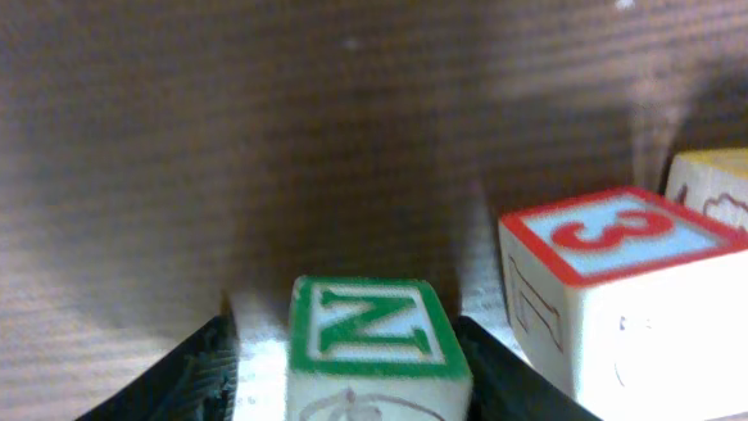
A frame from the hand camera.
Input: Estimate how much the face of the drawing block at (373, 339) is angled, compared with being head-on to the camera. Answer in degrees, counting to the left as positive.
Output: -8
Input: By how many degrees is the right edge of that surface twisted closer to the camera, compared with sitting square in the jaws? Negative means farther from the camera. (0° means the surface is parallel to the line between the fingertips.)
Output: -3
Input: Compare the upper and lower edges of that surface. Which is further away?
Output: Upper
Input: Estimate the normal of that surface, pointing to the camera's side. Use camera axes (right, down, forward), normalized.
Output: [0.09, -0.90, -0.43]
